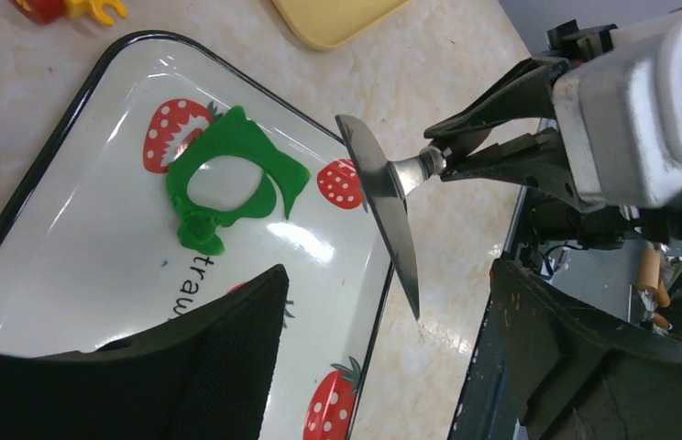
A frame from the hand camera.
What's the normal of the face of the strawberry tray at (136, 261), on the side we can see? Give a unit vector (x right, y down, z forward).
[0.57, -0.06, -0.82]

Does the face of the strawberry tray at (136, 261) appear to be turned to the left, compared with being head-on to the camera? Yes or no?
No

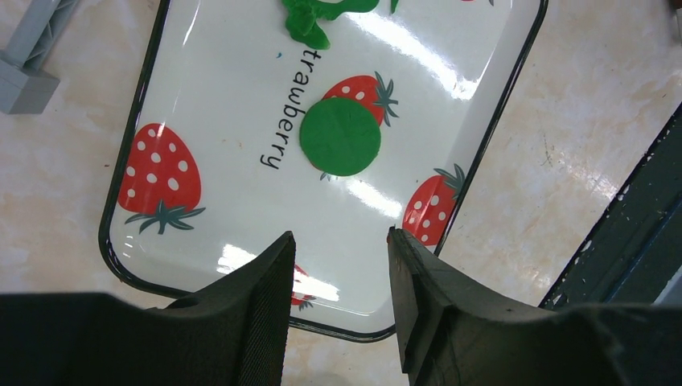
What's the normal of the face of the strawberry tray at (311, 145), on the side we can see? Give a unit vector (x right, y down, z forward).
[0.15, 0.23, -0.96]

